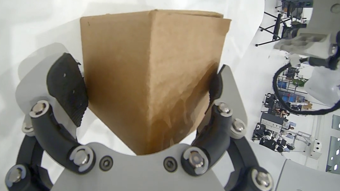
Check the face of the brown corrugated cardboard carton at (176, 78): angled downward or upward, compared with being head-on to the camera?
Down.
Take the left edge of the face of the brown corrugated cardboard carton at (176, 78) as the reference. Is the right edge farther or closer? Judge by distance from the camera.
Farther.
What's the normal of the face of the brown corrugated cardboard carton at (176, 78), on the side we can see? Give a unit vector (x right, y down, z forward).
[0.76, 0.38, -0.53]
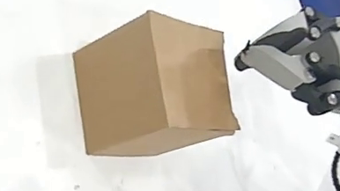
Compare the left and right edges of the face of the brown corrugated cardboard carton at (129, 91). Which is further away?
Left.
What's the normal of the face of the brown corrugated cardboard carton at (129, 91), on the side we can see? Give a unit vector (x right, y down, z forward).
[-0.61, -0.09, -0.78]
